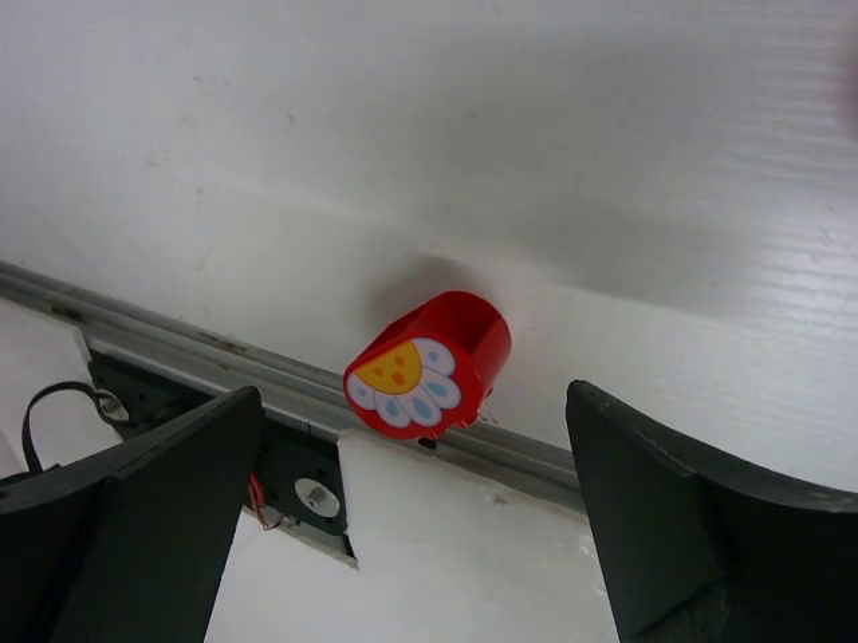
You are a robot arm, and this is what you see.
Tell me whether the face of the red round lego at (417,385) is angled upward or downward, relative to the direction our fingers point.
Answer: up
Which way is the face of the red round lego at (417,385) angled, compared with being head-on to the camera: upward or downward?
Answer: down
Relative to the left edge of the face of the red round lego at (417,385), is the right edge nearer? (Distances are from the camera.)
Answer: yes
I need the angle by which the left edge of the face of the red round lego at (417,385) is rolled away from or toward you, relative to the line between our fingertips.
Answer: away by 25°
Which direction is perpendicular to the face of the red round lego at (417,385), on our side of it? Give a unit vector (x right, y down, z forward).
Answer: (-0.43, 0.47, -0.77)
